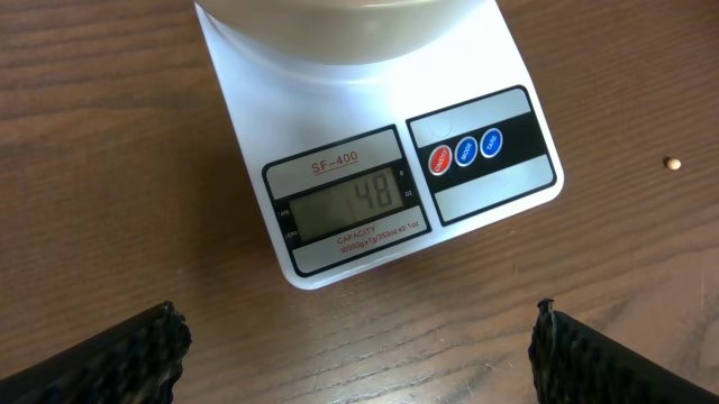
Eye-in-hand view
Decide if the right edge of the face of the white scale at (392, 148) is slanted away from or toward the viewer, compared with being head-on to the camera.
away

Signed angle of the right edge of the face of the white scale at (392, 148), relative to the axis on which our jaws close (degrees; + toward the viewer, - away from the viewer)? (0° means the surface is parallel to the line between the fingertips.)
-8

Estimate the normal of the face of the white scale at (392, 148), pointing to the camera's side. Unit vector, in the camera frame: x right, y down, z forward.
x=0.12, y=-0.04, z=-0.99

